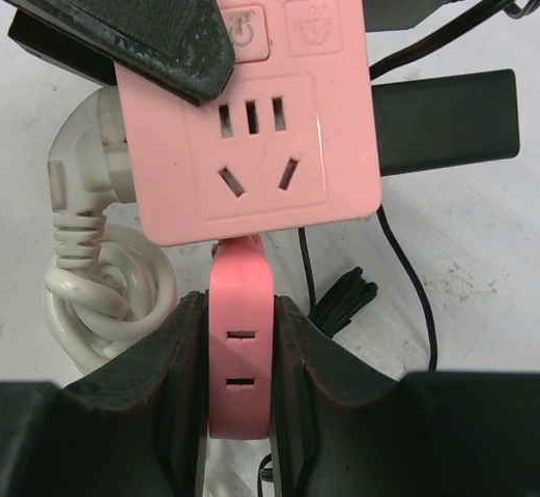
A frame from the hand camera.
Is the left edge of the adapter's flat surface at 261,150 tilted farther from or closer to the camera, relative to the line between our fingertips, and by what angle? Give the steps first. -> Normal (right, down, forward): x=0.09, y=0.17, z=-0.98
Line between the fingertips: x=1.00, y=0.00, z=0.05
Result: Closer to the camera by 2 deg.
